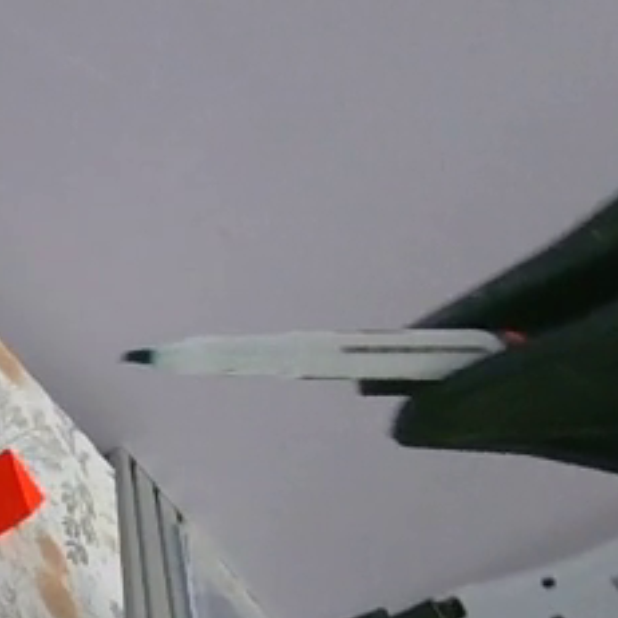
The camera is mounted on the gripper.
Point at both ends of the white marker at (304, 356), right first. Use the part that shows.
(508, 354) and (124, 357)

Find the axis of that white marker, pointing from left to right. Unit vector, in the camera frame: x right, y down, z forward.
(0.88, 0.04, 0.47)

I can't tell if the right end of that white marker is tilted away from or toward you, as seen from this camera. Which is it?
away from me

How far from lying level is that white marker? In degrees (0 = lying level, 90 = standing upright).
41 degrees

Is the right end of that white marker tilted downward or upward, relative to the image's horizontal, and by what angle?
0 degrees

